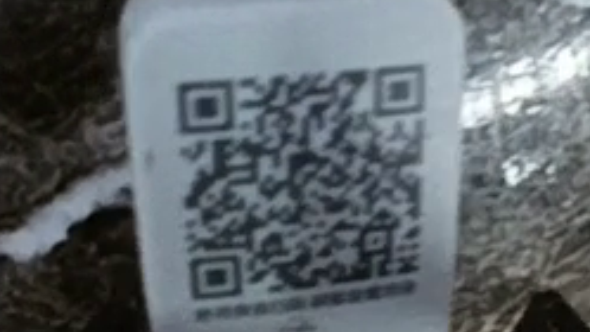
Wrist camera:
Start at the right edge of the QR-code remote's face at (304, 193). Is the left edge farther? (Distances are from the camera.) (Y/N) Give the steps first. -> Normal (right, down, forward): (0.18, 0.40, -0.90)
Result: N
